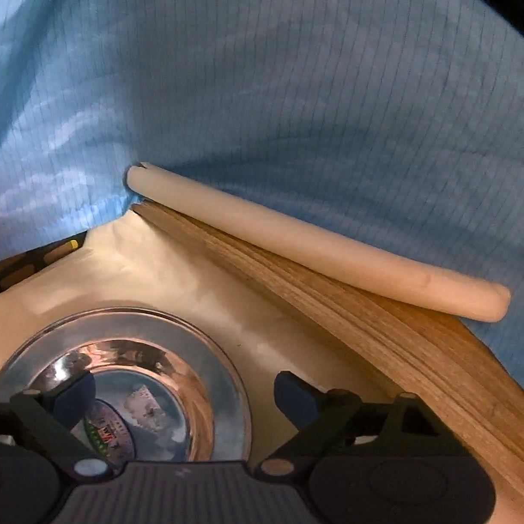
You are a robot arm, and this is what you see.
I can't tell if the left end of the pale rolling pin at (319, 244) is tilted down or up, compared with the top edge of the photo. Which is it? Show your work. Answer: Ends: left (123, 185); right (499, 328)
Result: Up
